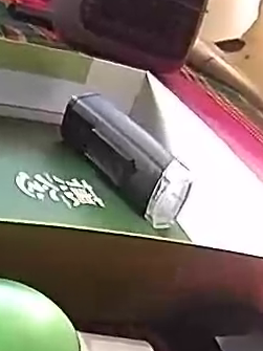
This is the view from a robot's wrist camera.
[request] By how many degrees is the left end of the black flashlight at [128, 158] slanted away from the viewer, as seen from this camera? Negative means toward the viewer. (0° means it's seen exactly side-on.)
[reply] 30
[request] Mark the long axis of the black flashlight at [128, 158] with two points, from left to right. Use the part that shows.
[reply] [68, 103] and [185, 216]
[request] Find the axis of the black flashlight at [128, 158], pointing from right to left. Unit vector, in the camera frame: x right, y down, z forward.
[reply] [-0.64, -0.61, 0.47]
